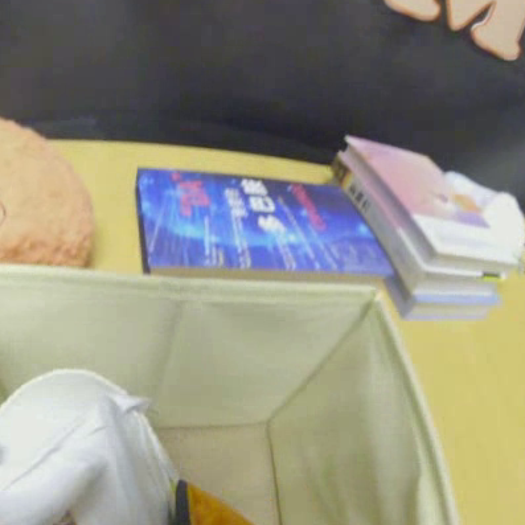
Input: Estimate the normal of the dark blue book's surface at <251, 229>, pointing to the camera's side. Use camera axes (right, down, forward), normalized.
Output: x=0.33, y=-0.67, z=-0.66
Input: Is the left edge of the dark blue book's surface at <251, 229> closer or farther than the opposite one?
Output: Closer.
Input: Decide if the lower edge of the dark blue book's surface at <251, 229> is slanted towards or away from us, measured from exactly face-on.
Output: Towards.
